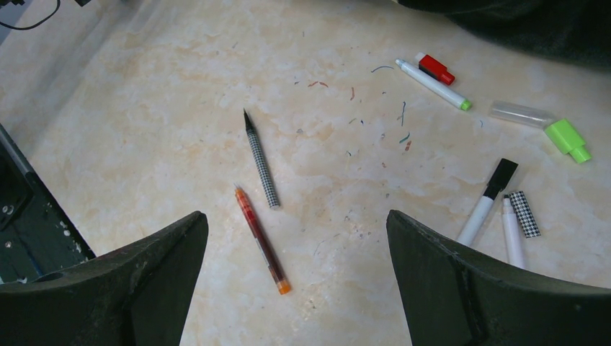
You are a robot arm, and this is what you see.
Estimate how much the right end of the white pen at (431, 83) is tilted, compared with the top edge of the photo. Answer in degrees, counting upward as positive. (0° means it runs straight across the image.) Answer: -33
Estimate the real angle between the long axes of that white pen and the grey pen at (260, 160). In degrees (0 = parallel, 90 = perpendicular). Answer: 22°
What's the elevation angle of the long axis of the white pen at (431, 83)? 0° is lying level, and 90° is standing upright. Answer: 1°
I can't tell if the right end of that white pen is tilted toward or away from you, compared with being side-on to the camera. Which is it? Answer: Toward
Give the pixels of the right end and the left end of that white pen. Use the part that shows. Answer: (469, 108) and (395, 60)
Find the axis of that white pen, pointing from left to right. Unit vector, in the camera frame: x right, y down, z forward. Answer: (0.63, 0.64, -0.43)
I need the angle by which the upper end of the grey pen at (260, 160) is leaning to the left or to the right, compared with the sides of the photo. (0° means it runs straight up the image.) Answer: Left by 18°
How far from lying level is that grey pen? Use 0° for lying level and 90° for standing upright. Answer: 0°
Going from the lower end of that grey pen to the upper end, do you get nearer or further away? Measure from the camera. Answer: Further away
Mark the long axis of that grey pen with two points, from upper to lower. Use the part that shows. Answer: (243, 110) and (275, 209)
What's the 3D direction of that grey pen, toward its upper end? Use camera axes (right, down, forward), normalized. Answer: (-0.33, -0.88, 0.36)
